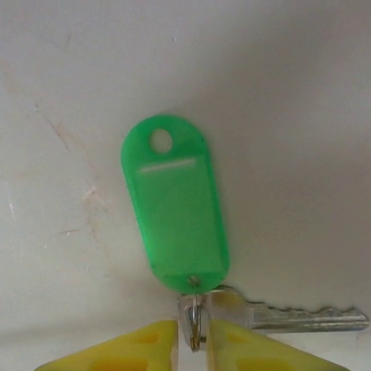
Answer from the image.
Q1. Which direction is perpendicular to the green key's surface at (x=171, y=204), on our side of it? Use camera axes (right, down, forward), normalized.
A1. [-0.16, 0.29, -0.94]

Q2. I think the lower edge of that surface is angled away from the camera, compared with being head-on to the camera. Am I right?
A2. yes

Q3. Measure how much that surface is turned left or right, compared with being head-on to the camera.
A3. 12° left

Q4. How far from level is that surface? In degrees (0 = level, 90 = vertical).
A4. 3°

